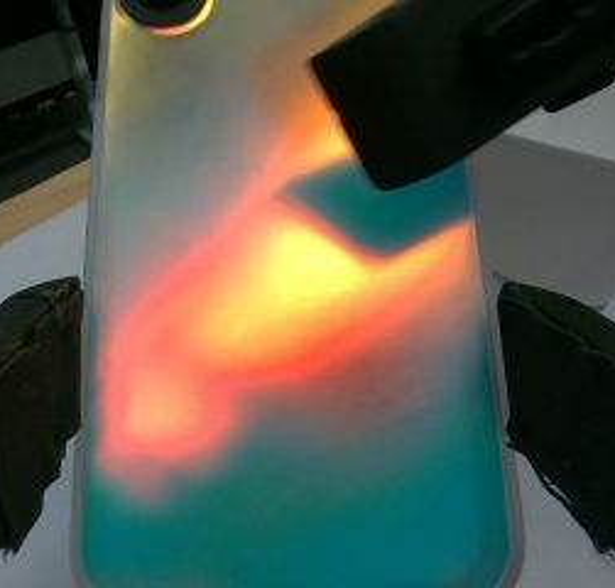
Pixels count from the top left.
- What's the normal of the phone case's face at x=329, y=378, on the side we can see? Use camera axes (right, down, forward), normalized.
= [0.08, -0.19, -0.98]
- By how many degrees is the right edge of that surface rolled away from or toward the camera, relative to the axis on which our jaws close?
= Toward by 3 degrees.
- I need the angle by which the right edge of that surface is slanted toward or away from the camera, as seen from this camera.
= Away by 7 degrees.
